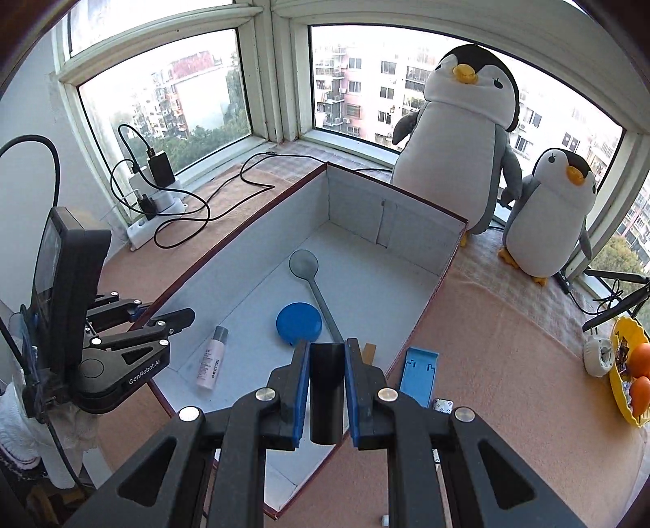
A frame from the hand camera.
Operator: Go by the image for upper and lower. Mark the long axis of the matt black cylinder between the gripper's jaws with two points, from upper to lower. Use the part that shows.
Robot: <325, 343> and <328, 444>
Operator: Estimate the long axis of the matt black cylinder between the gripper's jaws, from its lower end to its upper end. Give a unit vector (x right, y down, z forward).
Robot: x=-0.03, y=-0.96, z=0.26
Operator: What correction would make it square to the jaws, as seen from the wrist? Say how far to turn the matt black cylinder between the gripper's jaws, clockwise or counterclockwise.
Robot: turn it CW by 2 deg
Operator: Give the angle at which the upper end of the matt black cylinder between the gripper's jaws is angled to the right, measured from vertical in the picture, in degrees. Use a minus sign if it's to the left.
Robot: -2
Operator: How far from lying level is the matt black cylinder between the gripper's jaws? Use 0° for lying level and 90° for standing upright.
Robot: 24 deg
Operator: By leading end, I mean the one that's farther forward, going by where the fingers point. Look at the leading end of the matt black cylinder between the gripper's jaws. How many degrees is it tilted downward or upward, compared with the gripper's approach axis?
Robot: up by 64 deg
